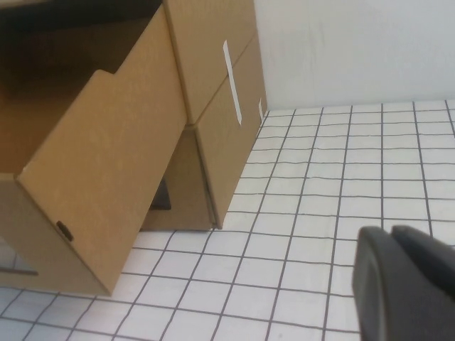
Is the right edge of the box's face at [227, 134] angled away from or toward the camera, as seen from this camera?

away from the camera

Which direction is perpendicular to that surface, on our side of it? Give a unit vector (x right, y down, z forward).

x=0.96, y=-0.01, z=-0.29

